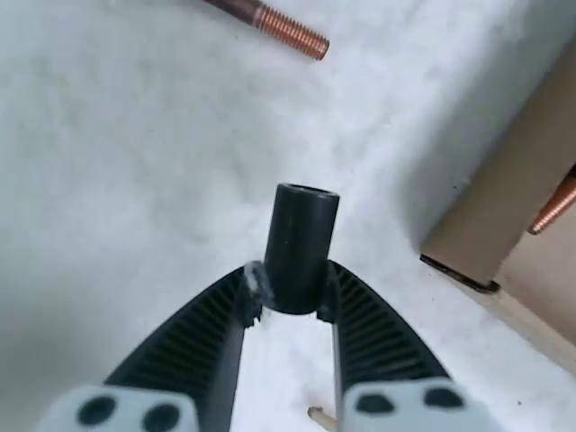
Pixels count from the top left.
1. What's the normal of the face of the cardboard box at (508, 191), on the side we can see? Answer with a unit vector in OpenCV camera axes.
(-0.81, -0.56, -0.18)
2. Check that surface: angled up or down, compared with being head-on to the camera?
up
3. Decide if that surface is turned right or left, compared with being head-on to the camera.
left
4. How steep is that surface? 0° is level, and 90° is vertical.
87 deg
